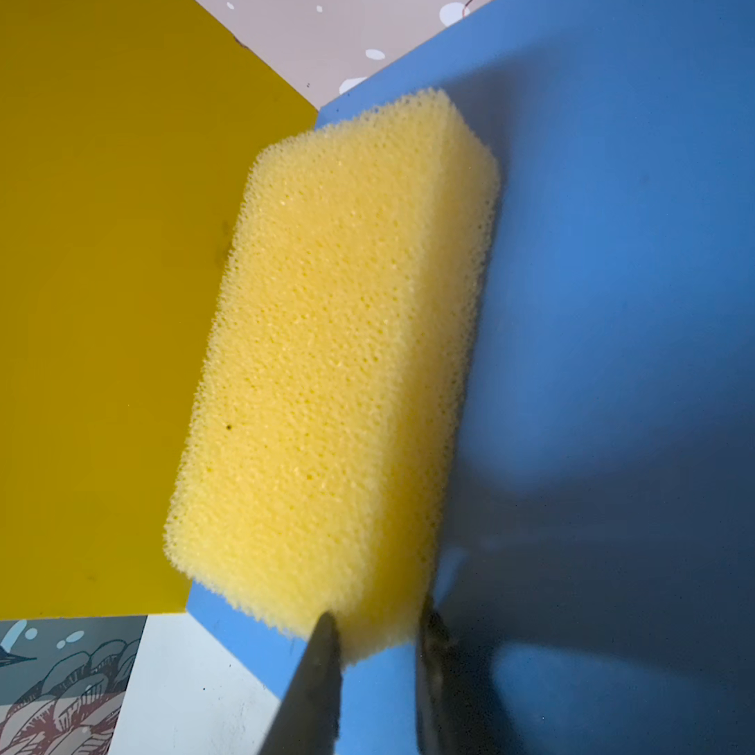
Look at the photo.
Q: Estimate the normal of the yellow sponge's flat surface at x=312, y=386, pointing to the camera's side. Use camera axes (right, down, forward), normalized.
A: x=-0.58, y=-0.21, z=-0.78
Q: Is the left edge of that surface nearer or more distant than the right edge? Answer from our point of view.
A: more distant
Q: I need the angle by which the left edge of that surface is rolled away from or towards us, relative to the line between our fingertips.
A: away by 36 deg
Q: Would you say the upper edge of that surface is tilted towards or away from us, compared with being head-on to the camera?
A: away
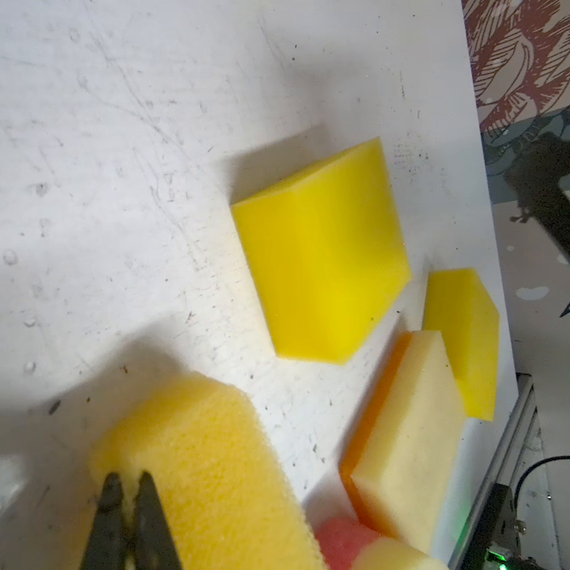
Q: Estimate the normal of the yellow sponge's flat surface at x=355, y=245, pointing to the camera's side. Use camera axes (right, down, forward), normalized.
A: x=0.82, y=-0.05, z=-0.57
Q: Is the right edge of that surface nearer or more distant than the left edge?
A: more distant
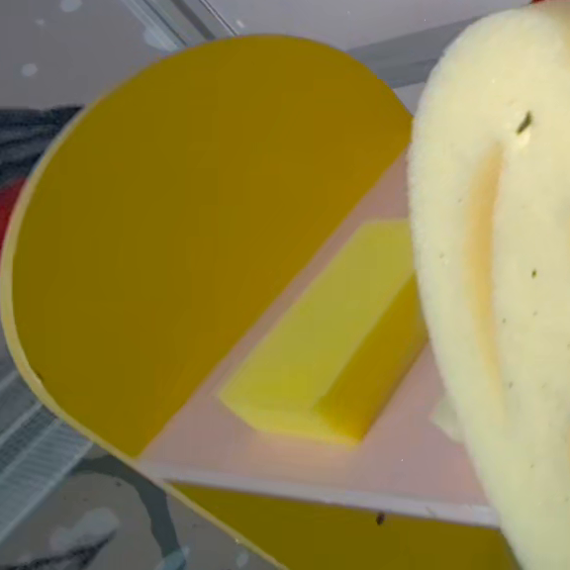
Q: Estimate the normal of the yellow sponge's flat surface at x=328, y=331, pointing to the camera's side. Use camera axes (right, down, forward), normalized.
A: x=-0.64, y=-0.66, z=-0.40
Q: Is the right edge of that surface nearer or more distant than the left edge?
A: nearer
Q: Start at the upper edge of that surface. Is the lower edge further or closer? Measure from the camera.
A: closer
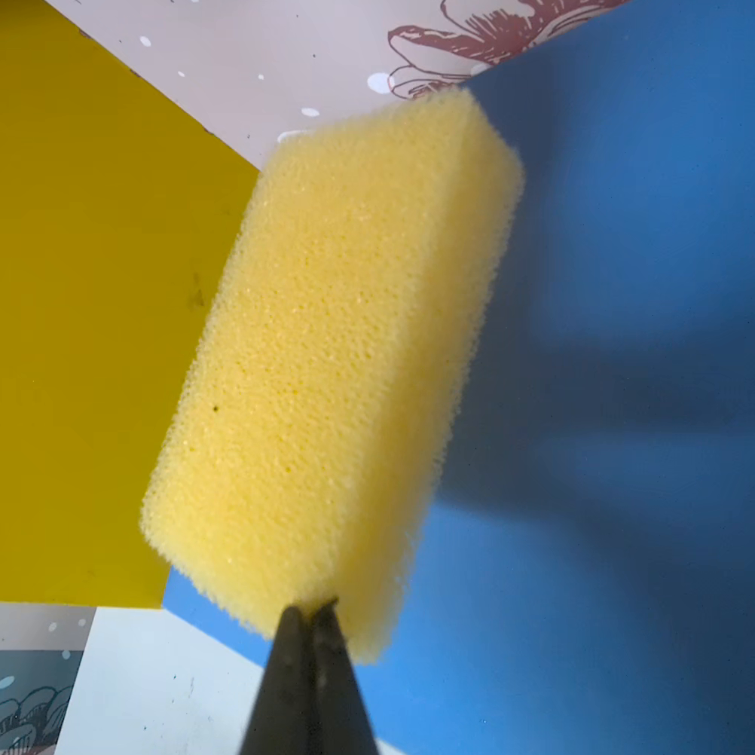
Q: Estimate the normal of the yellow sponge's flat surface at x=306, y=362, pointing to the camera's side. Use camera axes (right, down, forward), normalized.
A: x=-0.49, y=-0.28, z=-0.83
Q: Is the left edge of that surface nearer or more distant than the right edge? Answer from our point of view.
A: more distant
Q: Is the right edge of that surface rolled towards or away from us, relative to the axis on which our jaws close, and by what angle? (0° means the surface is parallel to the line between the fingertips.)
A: towards by 37 deg
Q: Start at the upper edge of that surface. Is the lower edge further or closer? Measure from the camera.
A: closer
